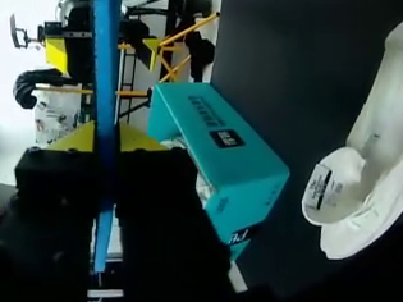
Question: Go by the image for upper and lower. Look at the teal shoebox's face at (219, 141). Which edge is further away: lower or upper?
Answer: Upper.

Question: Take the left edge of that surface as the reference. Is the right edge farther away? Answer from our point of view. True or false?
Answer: True.

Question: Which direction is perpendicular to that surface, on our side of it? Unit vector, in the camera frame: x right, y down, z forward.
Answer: (0.21, -0.79, -0.57)

